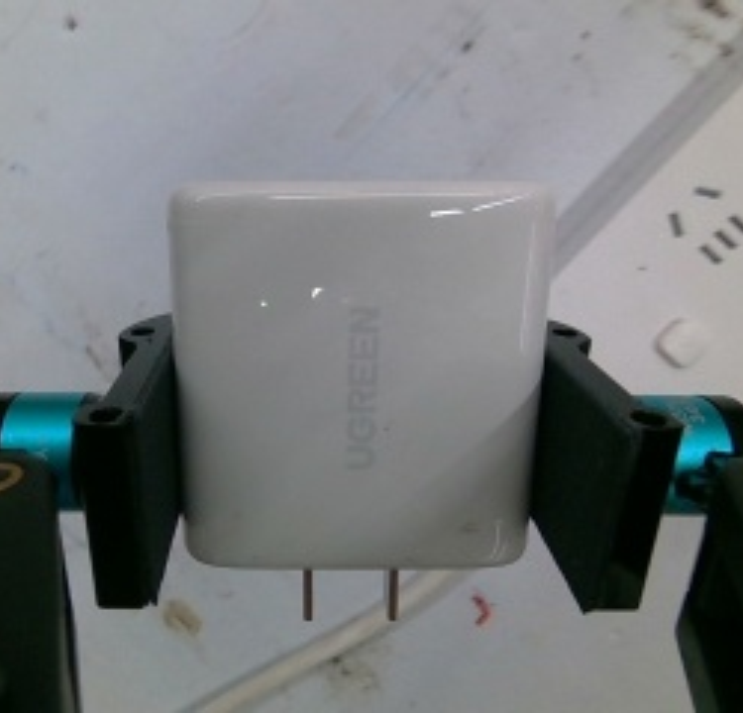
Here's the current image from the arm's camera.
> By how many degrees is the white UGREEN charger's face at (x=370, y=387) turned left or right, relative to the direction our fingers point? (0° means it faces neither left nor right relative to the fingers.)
Left by 1 degree
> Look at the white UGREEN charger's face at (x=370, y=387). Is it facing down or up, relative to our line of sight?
Down
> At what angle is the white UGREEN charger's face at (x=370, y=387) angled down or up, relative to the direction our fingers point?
Up by 3 degrees
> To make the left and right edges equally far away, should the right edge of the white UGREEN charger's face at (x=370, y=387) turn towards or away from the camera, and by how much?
Turn it towards the camera by 6 degrees
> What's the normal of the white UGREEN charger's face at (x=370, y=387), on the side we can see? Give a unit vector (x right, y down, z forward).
x=0.10, y=0.25, z=-0.96
